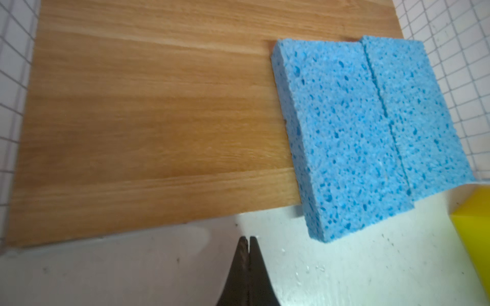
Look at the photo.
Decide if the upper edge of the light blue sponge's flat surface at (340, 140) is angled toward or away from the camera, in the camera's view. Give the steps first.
Normal (right, down, forward): x=0.27, y=-0.19, z=-0.94
Result: away from the camera
